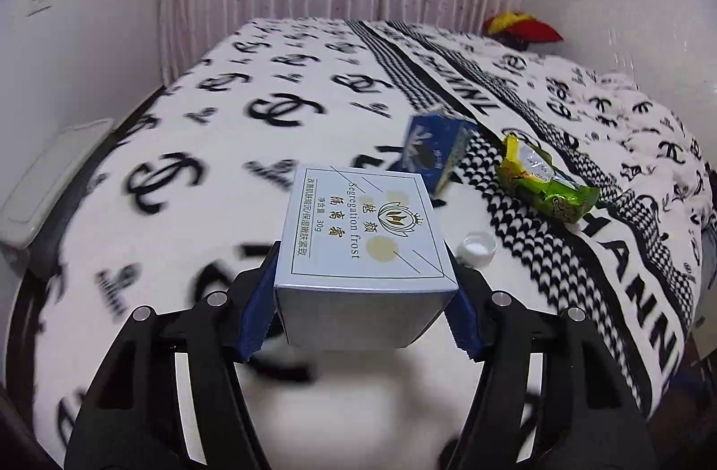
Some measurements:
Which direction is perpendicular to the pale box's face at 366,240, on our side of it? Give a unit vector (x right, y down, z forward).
x=0.12, y=-0.61, z=-0.78
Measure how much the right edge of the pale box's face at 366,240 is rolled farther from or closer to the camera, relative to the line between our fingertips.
farther by 6°
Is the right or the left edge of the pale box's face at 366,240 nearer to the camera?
left
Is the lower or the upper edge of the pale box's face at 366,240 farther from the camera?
upper
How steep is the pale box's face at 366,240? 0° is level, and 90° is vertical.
2°
